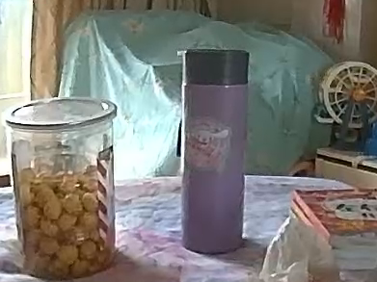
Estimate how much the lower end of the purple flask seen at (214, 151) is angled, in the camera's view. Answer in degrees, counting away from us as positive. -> 8
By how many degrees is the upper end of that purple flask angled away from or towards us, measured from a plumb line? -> Away by 5°.
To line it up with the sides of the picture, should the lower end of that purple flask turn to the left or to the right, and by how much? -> Turn it right by 1°.
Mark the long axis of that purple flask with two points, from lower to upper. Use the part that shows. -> (212, 255) and (217, 48)
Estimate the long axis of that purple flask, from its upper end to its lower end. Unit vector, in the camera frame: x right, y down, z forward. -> x=-0.01, y=0.99, z=0.11
